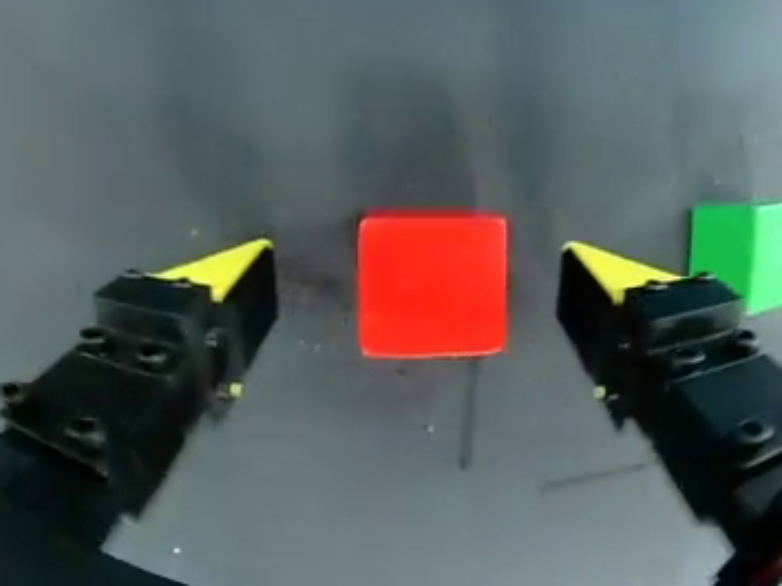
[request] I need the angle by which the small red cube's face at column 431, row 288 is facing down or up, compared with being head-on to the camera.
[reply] Down by 14 degrees
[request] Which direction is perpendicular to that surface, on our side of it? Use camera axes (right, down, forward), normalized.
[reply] x=0.00, y=0.24, z=-0.97
